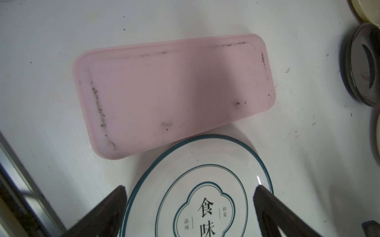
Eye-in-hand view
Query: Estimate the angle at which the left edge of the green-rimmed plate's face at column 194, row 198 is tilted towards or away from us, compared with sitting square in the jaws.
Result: 18 deg towards
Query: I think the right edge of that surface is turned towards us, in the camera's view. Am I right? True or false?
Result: false
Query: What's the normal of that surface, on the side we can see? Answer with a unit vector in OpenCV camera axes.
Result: (0.33, -0.04, -0.94)
